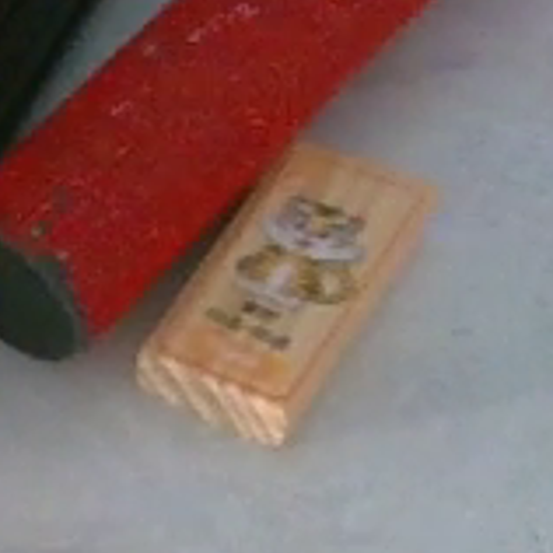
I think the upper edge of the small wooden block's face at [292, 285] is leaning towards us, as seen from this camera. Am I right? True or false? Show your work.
Normal (right, down, forward): x=0.11, y=-0.58, z=-0.80
Result: False.
